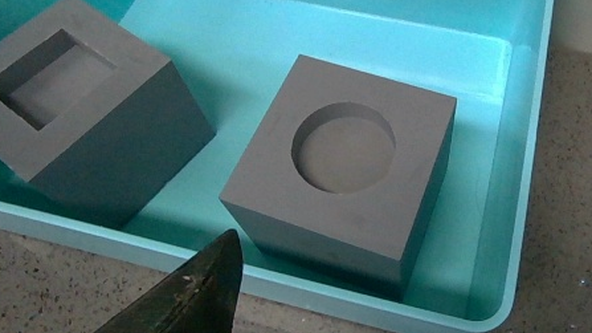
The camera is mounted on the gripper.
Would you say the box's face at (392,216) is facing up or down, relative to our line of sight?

up

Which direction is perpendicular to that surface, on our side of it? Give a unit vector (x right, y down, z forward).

x=-0.17, y=-0.46, z=-0.87

